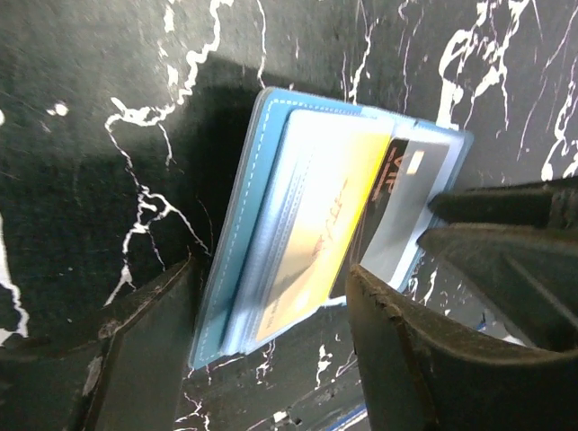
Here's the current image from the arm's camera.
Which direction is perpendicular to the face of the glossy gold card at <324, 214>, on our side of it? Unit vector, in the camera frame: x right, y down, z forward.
x=0.66, y=0.46, z=-0.59

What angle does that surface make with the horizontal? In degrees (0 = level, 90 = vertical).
8°

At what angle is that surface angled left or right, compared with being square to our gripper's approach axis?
40° right

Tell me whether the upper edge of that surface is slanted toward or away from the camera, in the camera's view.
toward the camera

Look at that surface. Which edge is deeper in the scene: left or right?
the right edge

